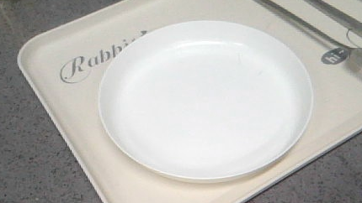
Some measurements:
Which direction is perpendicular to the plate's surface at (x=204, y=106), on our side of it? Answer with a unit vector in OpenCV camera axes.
(-0.07, -0.67, -0.74)

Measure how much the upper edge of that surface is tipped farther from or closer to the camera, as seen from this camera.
Farther by 41°

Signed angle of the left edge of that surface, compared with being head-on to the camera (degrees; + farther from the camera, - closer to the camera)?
2

